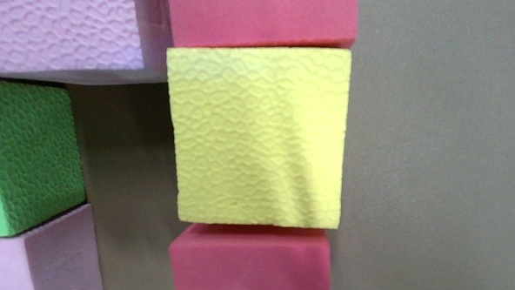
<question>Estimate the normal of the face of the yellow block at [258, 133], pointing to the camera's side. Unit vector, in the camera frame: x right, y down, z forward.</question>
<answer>(-0.14, 0.10, -0.98)</answer>
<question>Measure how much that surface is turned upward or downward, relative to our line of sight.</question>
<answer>Downward by 4 degrees</answer>
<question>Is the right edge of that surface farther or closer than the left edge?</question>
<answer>Closer</answer>
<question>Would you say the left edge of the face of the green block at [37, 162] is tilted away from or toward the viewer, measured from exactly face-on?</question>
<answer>Toward the viewer</answer>
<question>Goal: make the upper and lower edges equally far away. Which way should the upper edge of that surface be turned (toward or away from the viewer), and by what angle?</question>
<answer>Turn it toward the viewer by 4 degrees</answer>
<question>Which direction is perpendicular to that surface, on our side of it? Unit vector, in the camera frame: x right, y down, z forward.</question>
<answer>(1.00, 0.00, -0.03)</answer>
